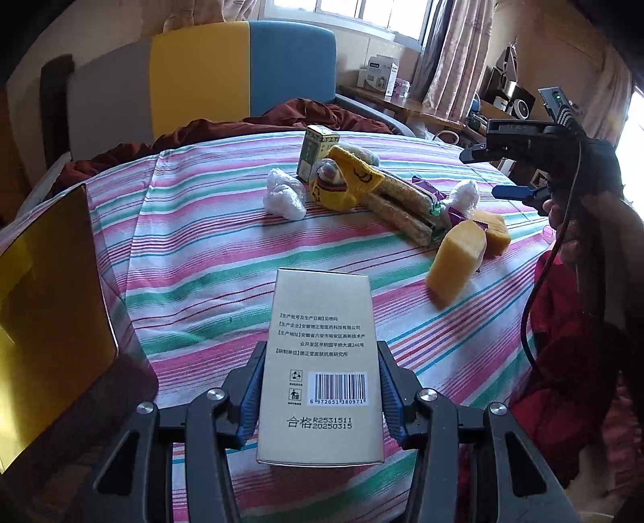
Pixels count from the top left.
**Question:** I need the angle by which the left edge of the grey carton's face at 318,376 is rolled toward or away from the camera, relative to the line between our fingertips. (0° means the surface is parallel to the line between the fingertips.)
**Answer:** 4 degrees toward the camera

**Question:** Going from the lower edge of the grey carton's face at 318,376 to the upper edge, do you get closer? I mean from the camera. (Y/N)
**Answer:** N

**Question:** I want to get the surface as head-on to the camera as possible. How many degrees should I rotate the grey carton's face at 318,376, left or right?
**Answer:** turn it 5 degrees left

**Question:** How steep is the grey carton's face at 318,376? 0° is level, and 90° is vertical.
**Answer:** 3 degrees

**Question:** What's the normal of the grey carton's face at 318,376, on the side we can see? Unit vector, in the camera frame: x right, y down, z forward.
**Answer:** [0.10, -0.67, -0.73]

